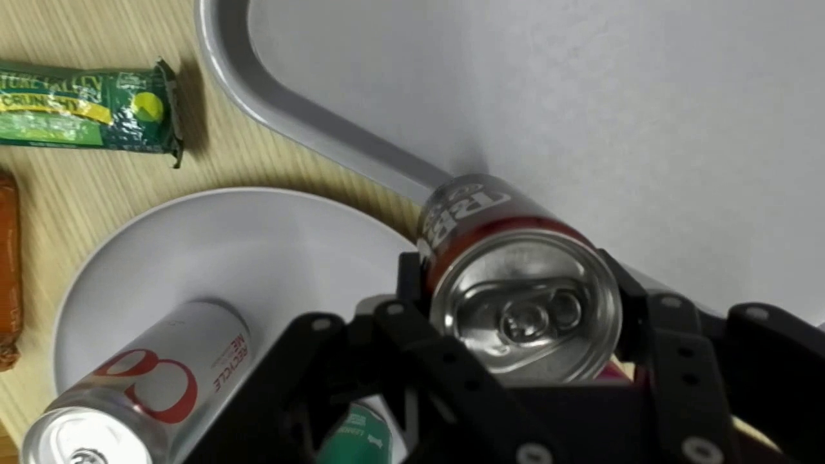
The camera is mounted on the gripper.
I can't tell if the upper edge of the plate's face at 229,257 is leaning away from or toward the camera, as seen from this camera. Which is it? toward
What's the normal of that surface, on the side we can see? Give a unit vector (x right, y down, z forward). (-0.02, 0.31, -0.95)
